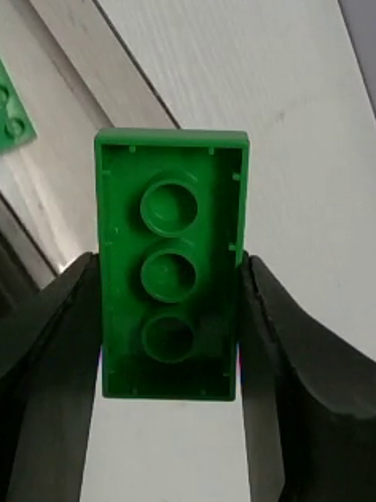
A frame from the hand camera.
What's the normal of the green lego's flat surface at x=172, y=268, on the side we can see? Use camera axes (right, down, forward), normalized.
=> (-0.03, 0.35, -0.93)
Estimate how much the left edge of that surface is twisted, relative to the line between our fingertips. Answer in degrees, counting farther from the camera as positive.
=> 1
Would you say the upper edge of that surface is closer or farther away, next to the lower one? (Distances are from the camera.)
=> closer
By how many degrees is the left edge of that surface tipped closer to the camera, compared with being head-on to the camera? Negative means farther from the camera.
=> -3
